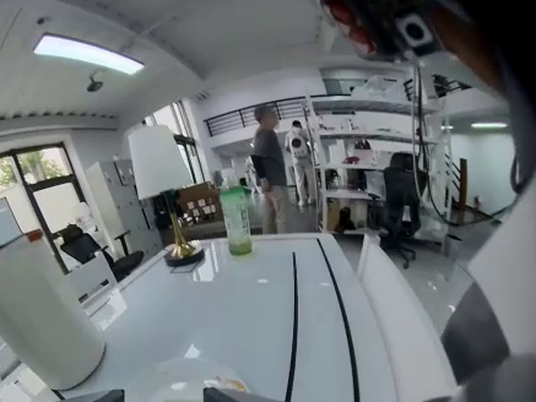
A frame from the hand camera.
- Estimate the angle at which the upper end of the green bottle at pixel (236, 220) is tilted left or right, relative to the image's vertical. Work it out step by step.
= Ends: upper (230, 186); lower (241, 254)
Result: Left by 9°.
